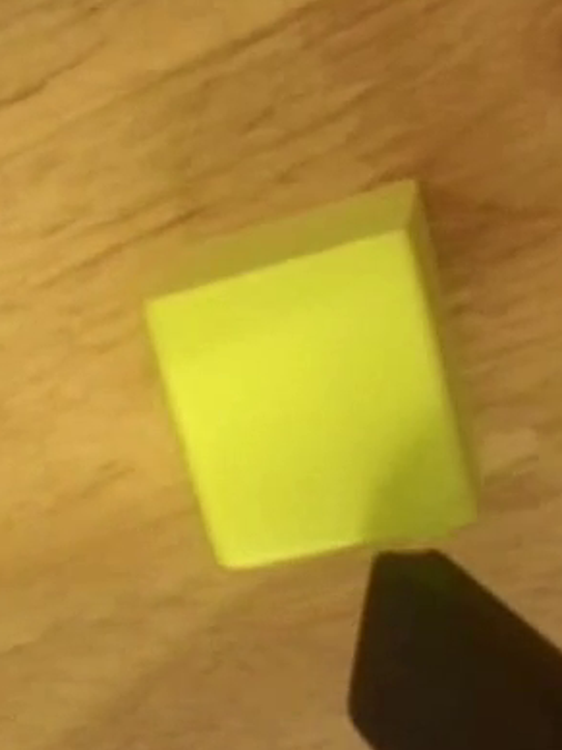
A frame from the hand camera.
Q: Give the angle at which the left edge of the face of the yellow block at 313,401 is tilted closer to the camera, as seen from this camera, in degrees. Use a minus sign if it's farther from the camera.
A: -1
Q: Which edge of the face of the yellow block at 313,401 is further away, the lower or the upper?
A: The lower edge
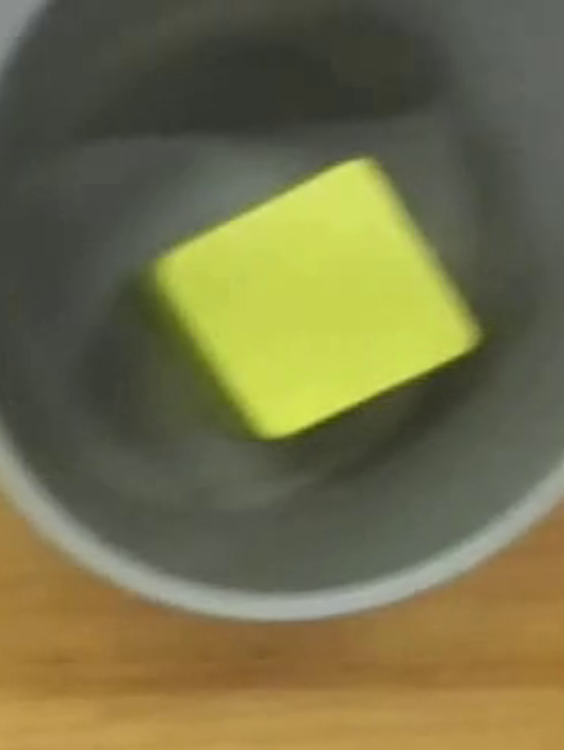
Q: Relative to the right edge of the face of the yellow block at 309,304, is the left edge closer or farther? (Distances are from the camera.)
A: Closer
